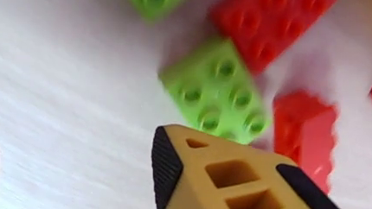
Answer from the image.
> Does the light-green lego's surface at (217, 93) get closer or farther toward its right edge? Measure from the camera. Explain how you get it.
Normal (right, down, forward): (0.22, 0.37, -0.90)
Result: farther
